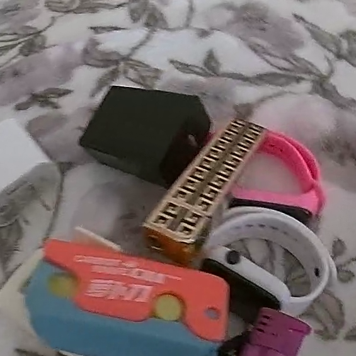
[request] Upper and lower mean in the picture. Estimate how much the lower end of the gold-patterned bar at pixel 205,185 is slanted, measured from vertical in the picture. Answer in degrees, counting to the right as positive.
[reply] -34
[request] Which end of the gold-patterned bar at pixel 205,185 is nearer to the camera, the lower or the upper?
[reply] The lower end.
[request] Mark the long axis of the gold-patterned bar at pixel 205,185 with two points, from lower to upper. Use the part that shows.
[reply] 160,254 and 250,118
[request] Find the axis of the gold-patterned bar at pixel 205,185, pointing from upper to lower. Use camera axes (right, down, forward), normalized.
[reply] x=-0.46, y=0.64, z=-0.62
